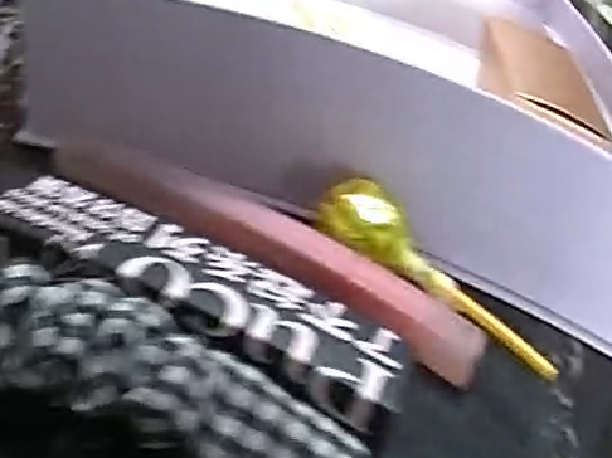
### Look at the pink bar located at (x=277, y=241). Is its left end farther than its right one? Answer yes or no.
Yes

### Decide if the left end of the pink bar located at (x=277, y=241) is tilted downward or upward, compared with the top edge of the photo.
Up

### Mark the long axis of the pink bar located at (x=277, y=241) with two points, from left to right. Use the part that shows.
(x=57, y=146) and (x=481, y=361)

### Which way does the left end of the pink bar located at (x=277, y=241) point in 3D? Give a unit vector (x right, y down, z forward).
x=-0.90, y=-0.39, z=0.18

